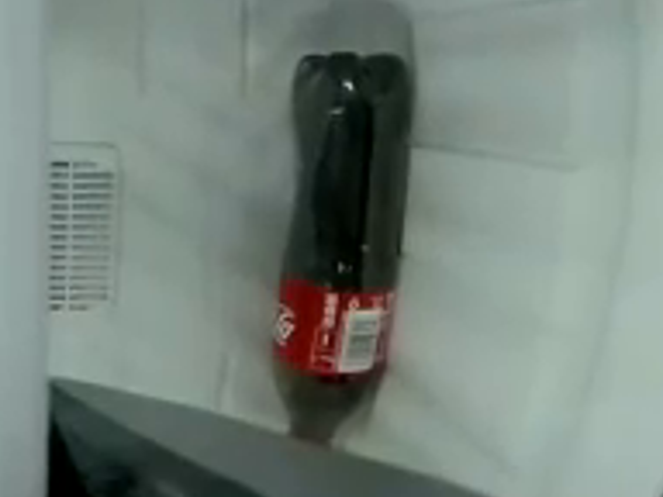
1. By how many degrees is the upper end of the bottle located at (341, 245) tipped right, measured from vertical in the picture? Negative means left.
5
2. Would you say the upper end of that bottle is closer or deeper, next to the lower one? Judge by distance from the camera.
Closer.
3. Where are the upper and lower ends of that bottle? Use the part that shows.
(347, 53) and (313, 441)
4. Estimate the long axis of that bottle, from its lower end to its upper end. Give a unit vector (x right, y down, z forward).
(0.08, -0.98, -0.18)
